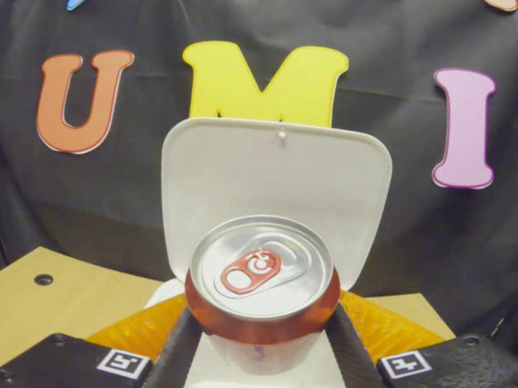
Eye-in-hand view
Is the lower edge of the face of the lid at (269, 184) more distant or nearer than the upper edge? more distant
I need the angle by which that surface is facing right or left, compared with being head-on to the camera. left by 1°
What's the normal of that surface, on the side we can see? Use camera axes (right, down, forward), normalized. (-0.05, 0.35, -0.93)
